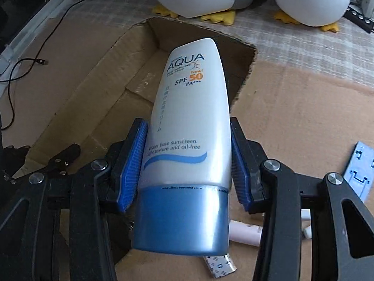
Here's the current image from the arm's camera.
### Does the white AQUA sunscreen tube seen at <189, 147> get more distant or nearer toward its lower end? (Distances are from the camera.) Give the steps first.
Ends: lower <173, 254>; upper <202, 37>
Axis, upper to lower (right, down, forward): [-0.12, 0.88, -0.45]
Result: nearer

